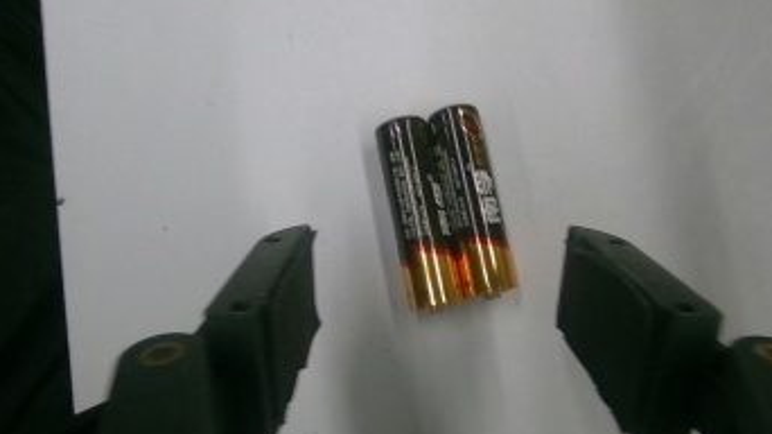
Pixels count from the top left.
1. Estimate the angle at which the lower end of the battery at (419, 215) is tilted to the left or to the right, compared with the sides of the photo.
12 degrees right.
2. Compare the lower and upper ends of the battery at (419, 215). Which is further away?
Upper.
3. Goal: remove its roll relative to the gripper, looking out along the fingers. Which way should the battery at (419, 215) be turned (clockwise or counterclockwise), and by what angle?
Turn it 12 degrees CW.
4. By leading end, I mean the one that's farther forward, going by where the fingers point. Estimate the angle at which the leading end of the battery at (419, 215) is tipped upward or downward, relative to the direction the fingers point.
66 degrees up.
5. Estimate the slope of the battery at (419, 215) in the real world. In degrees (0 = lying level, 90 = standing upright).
1 degree.
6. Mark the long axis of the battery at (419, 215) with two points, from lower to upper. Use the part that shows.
(438, 310) and (399, 118)
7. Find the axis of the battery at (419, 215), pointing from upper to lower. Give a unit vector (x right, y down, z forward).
x=0.19, y=0.97, z=-0.17
